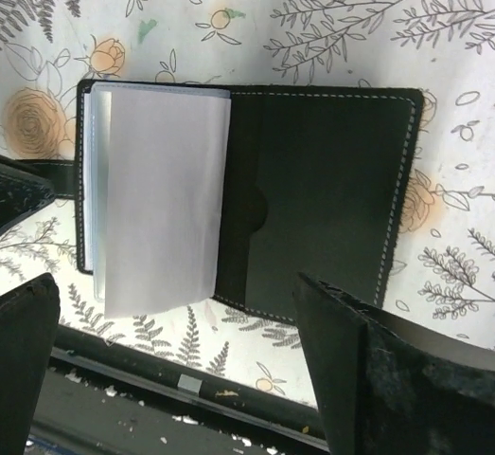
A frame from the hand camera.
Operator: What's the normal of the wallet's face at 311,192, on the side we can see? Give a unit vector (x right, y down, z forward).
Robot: x=-0.37, y=0.26, z=-0.89
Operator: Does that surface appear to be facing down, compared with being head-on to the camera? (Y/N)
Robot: Y
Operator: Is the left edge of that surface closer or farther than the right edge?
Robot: Farther.
